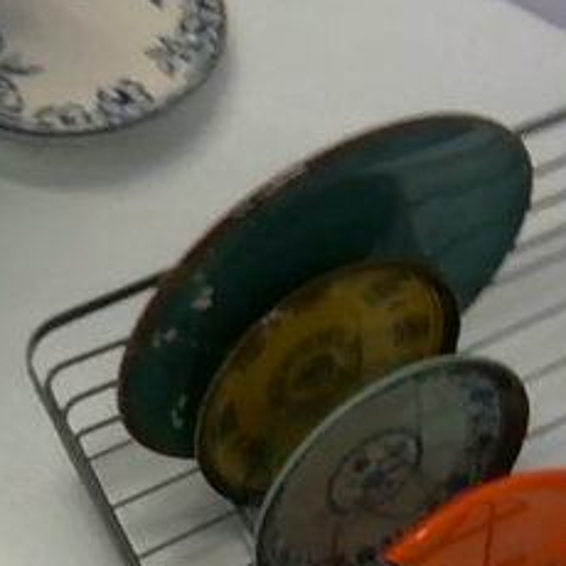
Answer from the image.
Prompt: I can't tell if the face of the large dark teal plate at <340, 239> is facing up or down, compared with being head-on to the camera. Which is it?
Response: down

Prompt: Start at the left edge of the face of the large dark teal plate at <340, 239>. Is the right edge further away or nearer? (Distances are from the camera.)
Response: further away

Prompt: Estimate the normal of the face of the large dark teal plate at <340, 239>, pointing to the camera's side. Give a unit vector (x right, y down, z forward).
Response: x=0.48, y=0.70, z=-0.53

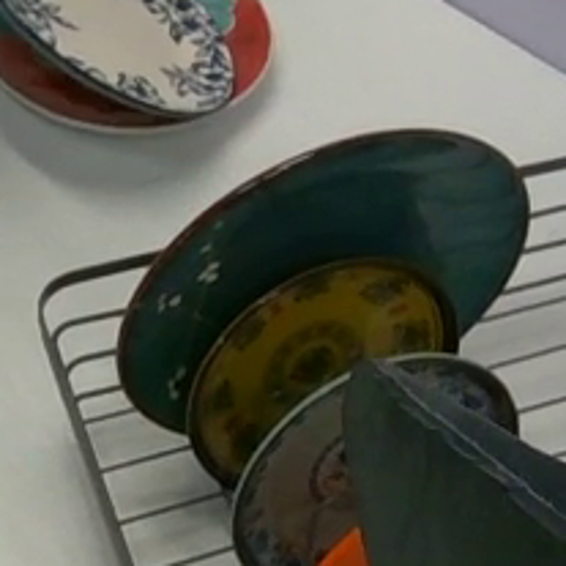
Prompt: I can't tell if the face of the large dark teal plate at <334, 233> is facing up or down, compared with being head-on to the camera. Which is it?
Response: down

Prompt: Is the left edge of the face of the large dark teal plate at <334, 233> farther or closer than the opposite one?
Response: closer

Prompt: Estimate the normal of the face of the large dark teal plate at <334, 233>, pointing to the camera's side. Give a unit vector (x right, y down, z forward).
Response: x=0.38, y=0.71, z=-0.60

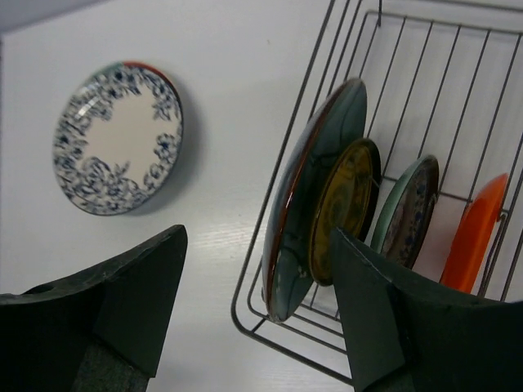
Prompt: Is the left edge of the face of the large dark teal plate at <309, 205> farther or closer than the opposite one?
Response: closer

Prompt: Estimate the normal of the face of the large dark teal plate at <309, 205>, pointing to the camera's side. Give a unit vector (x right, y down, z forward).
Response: x=0.83, y=0.31, z=-0.47

